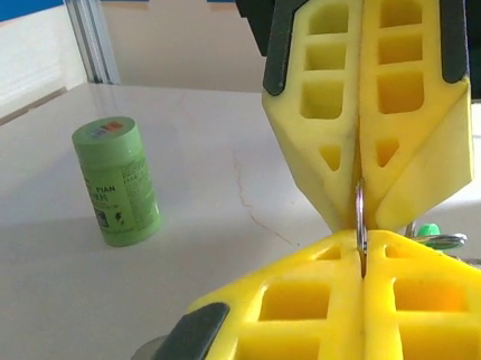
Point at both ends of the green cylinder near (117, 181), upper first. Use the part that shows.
(100, 118) and (134, 244)
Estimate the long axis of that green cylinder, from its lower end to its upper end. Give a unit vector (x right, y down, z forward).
(-0.15, -0.85, -0.51)
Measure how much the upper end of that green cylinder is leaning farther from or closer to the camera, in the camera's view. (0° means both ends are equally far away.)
Closer by 28 degrees.
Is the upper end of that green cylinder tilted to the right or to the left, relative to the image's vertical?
Left.
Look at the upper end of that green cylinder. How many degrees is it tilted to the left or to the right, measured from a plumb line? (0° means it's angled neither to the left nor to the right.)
Right by 1 degree.
